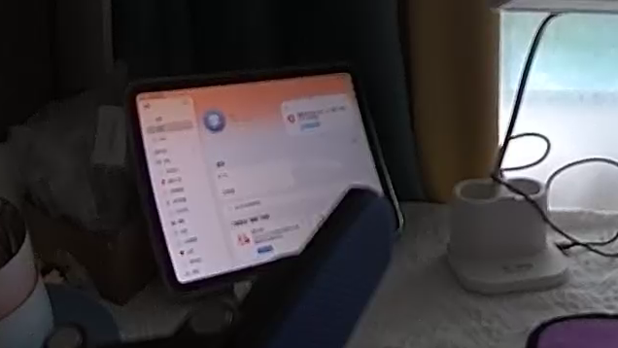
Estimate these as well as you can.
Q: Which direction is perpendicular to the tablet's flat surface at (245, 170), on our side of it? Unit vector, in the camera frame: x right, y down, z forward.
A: x=0.38, y=-0.18, z=-0.91
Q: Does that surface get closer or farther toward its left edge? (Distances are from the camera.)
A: closer
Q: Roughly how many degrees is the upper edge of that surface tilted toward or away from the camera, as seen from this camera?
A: 11 degrees away
